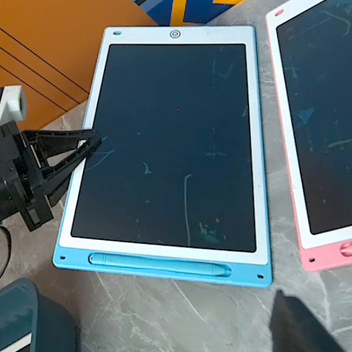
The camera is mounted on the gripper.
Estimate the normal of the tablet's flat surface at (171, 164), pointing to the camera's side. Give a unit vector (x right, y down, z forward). [-0.05, -0.44, -0.90]
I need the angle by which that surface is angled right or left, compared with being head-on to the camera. 4° left
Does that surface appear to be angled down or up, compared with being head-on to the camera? Up
